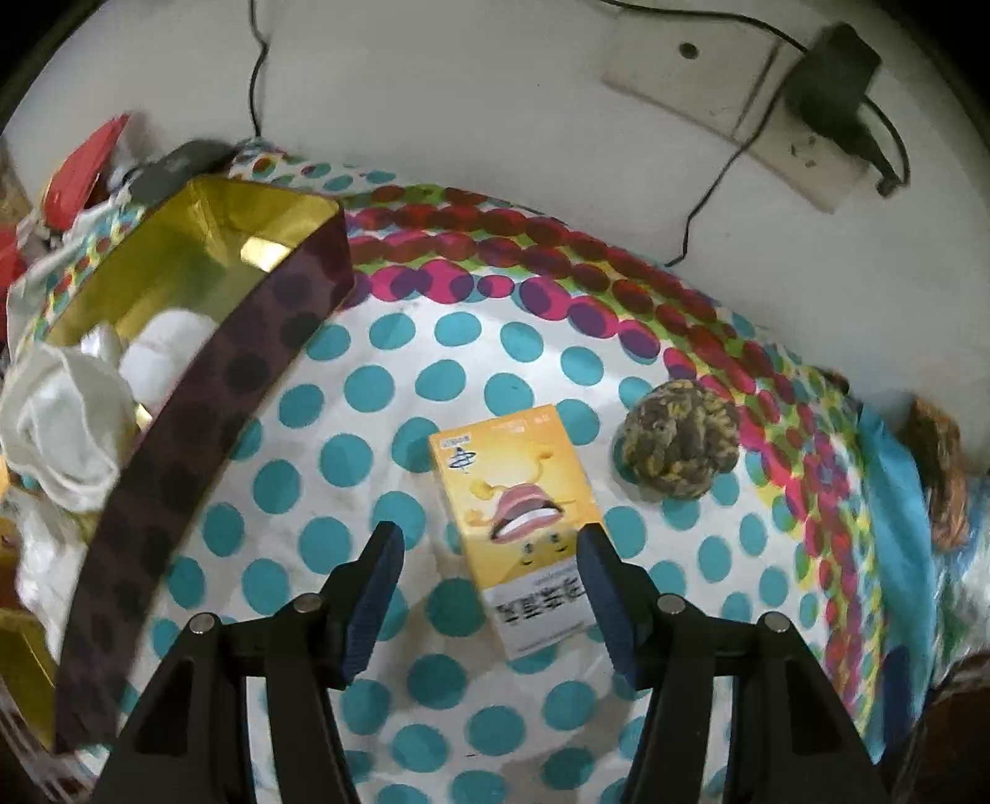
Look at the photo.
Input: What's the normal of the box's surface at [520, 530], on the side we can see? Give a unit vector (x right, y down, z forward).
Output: [0.08, -0.42, -0.90]
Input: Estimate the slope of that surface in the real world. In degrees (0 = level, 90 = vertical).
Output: 4°
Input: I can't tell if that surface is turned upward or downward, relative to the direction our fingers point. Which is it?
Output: Up
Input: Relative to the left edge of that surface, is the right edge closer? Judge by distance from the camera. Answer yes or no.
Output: No
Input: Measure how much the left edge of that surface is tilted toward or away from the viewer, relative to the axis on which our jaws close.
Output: 3° toward
